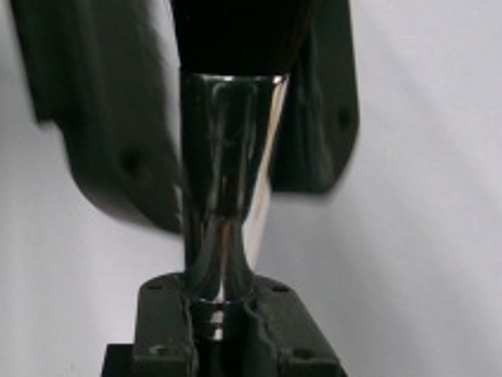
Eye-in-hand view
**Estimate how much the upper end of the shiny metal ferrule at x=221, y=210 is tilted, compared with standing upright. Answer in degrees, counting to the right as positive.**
-1

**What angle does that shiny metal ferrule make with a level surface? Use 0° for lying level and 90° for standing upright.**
70 degrees

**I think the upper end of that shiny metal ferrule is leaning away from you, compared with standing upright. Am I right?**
yes

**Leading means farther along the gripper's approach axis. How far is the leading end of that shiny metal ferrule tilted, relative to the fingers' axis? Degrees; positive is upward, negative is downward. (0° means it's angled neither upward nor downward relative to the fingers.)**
-70

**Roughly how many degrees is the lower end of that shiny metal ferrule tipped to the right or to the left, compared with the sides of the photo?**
4 degrees left

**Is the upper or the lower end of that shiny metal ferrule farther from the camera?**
lower

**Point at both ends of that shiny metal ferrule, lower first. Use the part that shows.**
x=212, y=338 and x=231, y=75

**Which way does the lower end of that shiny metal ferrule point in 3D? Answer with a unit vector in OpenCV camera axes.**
[-0.09, 0.88, 0.47]

